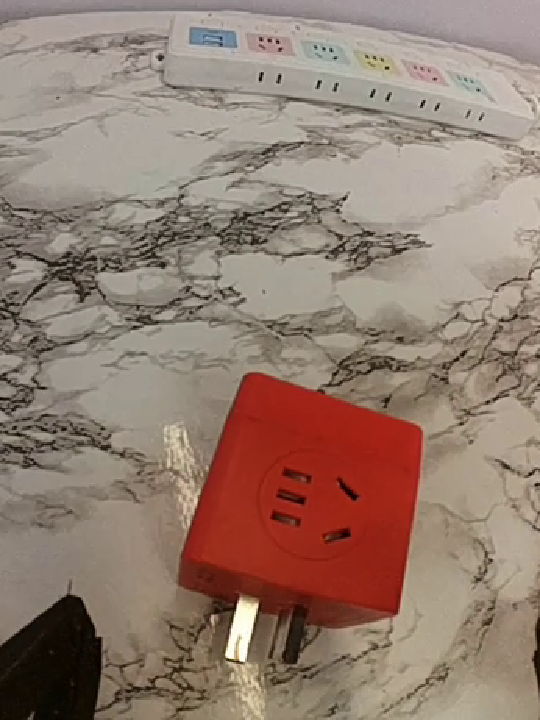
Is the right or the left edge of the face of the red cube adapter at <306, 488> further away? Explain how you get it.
Normal (right, down, forward): [0.19, -0.52, -0.83]
Result: Right

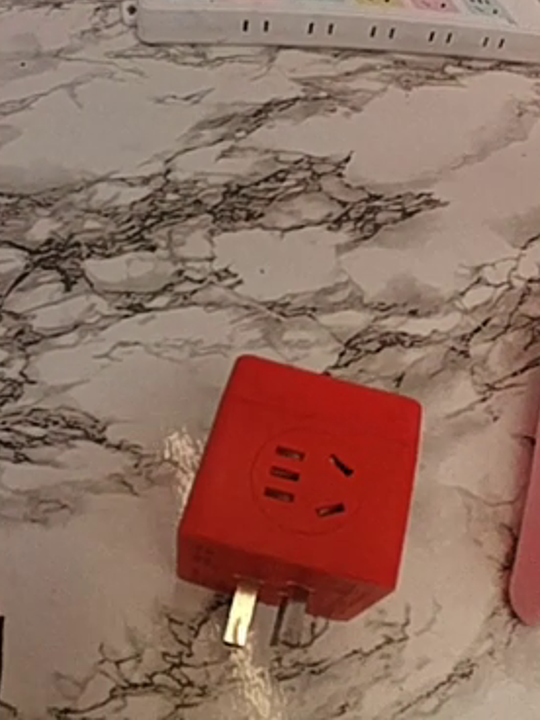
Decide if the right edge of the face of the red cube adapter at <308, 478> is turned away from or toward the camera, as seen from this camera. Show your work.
Normal (right, down, forward): [0.13, -0.51, -0.85]
Result: Away

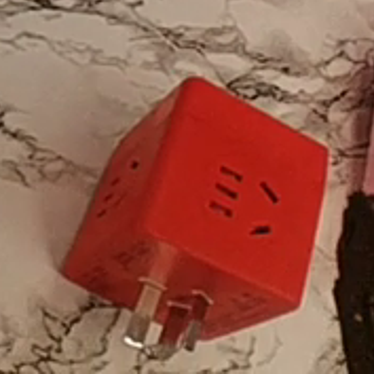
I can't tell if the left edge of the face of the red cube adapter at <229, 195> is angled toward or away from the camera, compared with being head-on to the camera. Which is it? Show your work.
Normal (right, down, forward): [0.48, -0.35, -0.81]
Result: Toward

